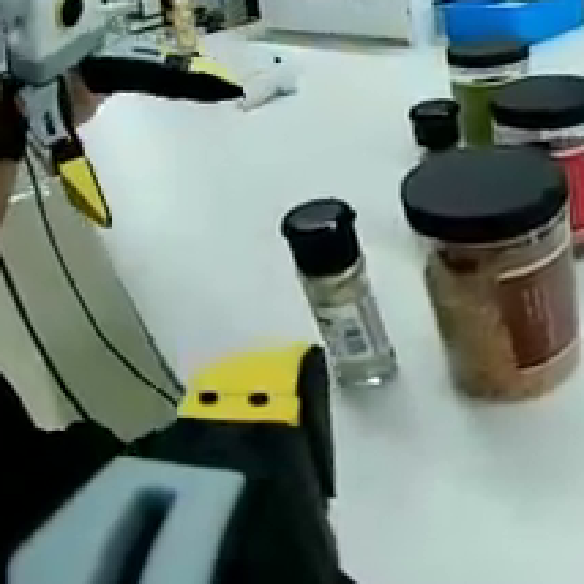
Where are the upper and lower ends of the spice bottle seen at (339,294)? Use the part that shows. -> (312,201) and (372,385)
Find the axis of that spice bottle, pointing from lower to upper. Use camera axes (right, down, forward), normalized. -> [-0.27, -0.81, -0.52]
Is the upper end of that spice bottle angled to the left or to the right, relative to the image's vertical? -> Left
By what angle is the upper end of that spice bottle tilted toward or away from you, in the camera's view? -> 34° toward
